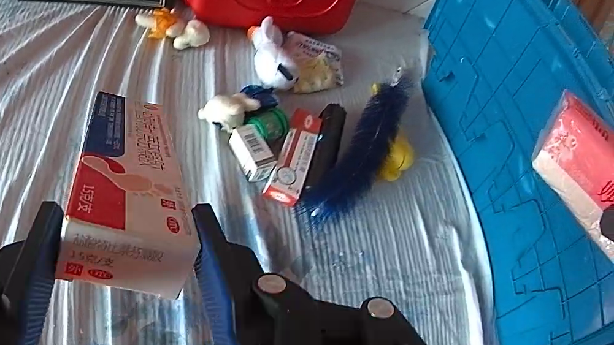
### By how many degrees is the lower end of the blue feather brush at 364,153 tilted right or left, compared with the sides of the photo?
Left by 29 deg.

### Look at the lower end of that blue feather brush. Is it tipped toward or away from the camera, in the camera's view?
Toward the camera.

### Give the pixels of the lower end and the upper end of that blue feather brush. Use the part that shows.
316,230 and 404,72

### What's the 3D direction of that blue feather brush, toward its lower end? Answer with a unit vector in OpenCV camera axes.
[-0.47, 0.61, -0.64]

